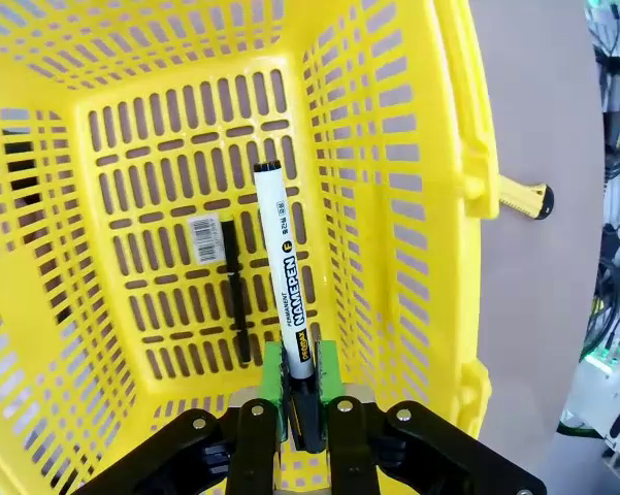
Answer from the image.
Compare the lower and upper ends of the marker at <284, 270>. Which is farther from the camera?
lower
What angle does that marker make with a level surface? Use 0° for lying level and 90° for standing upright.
1 degree
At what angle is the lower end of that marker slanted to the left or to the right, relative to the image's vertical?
9 degrees right
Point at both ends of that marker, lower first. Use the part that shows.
<302, 379> and <267, 161>
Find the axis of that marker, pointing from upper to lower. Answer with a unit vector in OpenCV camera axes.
[0.13, 0.95, 0.29]
